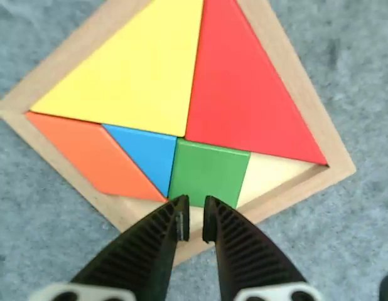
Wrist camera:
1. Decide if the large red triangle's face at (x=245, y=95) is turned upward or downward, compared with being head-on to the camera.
Down.
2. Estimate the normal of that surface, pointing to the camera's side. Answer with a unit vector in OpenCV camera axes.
x=-0.04, y=0.45, z=-0.89
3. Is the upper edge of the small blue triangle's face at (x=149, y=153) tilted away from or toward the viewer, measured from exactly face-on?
Toward.
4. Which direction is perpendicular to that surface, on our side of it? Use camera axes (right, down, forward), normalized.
x=-0.05, y=0.44, z=-0.90
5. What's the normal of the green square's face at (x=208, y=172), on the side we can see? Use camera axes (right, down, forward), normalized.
x=-0.05, y=0.46, z=-0.88
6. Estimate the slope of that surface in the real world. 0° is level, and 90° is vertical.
1°.
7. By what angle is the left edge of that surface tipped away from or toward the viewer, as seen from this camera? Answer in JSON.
{"direction": "none", "degrees": 0}
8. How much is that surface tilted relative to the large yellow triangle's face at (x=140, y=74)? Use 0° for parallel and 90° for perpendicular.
2°.
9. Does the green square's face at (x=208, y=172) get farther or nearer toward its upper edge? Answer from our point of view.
Nearer.
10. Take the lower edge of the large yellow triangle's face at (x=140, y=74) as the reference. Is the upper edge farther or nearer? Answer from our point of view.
Nearer.
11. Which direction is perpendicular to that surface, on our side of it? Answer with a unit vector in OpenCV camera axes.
x=-0.06, y=0.44, z=-0.89
